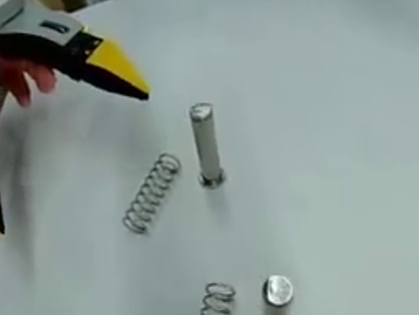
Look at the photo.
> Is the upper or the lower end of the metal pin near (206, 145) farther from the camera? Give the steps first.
Ends: lower (213, 187); upper (199, 103)
Axis, upper to lower (right, down, forward): (0.11, 0.66, 0.75)
Result: the lower end
